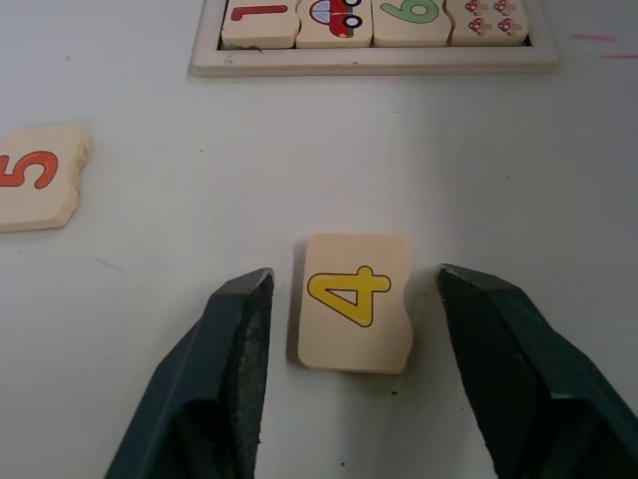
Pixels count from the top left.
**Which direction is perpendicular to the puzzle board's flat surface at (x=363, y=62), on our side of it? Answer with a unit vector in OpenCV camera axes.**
[-0.02, -0.31, -0.95]

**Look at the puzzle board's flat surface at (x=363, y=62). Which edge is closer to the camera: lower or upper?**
The lower edge

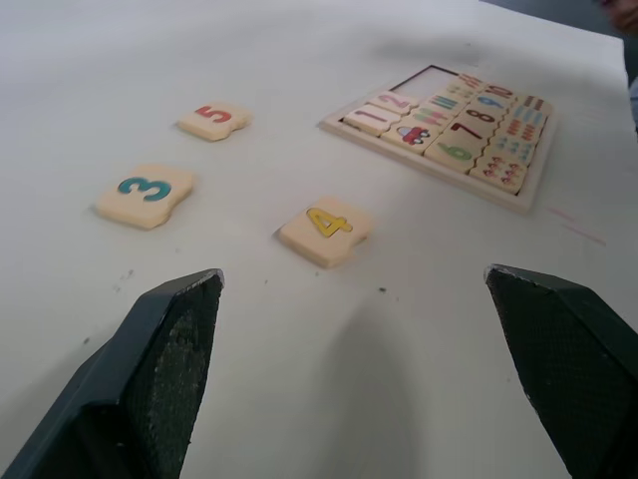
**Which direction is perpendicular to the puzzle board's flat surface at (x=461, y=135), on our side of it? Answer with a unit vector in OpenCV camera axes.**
[0.16, -0.73, -0.67]

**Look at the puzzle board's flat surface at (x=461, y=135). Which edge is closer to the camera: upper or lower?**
The lower edge

